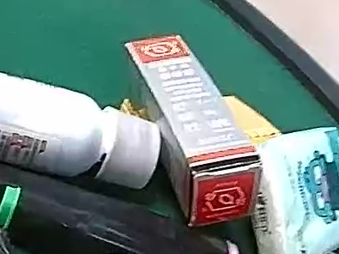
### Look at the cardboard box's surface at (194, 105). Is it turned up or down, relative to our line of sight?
Up

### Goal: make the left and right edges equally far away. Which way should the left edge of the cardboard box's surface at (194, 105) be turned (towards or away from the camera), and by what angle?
Turn it away from the camera by 3°

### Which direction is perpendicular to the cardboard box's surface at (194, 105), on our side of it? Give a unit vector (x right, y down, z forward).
[0.01, -0.77, -0.63]

